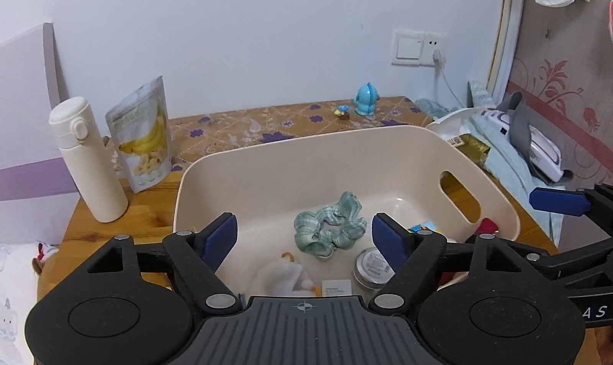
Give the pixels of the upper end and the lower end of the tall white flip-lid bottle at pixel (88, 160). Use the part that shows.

(67, 99) and (116, 219)

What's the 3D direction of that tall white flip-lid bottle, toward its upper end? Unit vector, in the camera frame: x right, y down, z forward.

[0.05, -0.75, -0.66]

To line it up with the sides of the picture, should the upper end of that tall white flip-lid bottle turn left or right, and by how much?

turn it right by 22 degrees

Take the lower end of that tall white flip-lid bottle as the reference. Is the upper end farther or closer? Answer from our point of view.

closer

